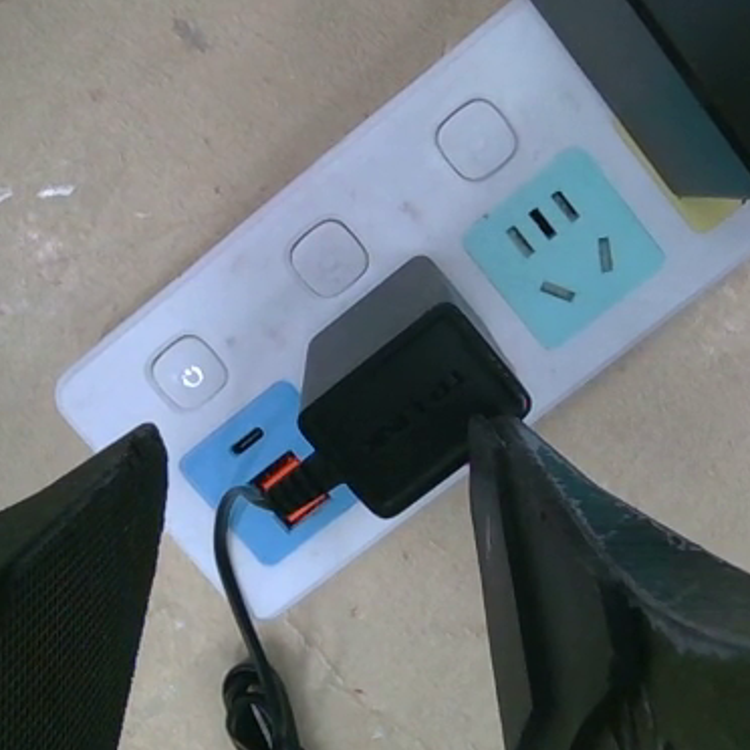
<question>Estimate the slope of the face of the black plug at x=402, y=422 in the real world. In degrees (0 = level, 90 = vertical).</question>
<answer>3 degrees</answer>
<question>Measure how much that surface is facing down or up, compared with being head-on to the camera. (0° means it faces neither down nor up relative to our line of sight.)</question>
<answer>19 degrees down</answer>
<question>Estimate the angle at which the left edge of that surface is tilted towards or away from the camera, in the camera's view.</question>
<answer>1 degree away from the camera</answer>
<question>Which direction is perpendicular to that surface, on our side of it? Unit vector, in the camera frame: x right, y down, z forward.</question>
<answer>[-0.05, 0.28, -0.96]</answer>
